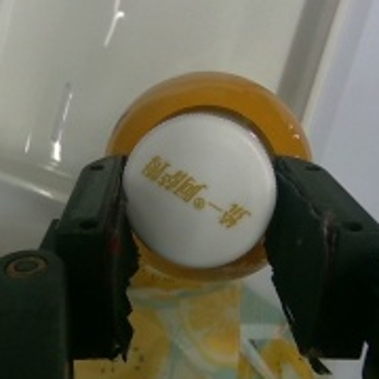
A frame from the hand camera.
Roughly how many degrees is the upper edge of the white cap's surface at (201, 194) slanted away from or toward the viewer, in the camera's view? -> Toward by 4°.
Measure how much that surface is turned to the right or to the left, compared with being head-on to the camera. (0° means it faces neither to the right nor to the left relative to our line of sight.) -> Left by 3°.
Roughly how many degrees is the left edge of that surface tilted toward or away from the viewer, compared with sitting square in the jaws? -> Away by 8°.
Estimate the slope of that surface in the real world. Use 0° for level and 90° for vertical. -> 3°.
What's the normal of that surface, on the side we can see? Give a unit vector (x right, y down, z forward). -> [-0.07, 0.06, -1.00]
